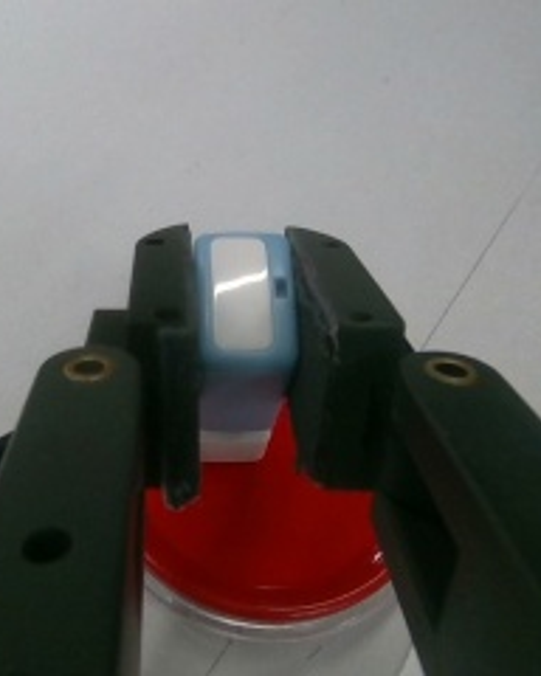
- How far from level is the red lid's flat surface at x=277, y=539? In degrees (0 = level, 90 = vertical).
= 2 degrees.
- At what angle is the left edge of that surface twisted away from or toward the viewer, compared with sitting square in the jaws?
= 3 degrees toward.
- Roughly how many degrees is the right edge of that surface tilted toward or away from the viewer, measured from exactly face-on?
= 10 degrees away.
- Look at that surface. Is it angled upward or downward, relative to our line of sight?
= Up.
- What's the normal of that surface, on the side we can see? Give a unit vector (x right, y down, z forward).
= [0.16, -0.52, -0.84]
